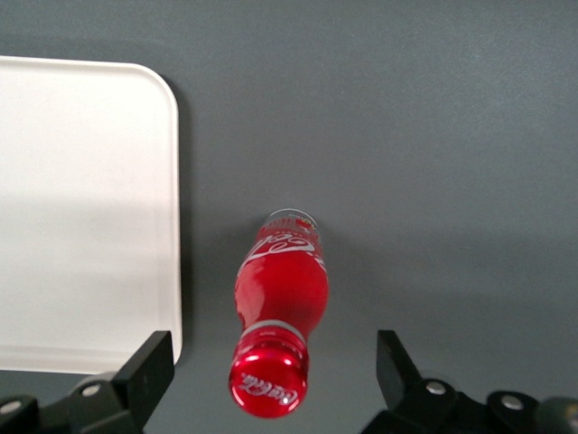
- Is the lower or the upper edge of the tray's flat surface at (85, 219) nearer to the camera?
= upper
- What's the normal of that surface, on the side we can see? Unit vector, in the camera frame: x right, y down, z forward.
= [-0.01, 0.19, -0.98]
